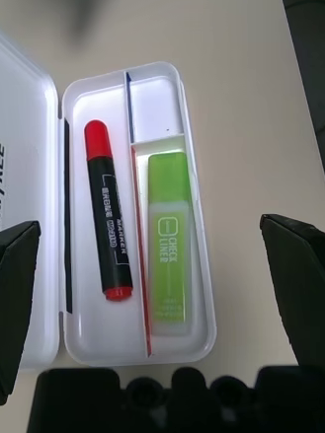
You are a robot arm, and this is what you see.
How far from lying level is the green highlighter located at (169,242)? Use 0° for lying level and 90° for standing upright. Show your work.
Ends: lower (169,335); upper (169,152)
Axis, upper to lower (right, down, forward): (-0.01, 0.94, -0.33)
Up: (-0.12, -0.34, -0.93)
Result: 0 degrees
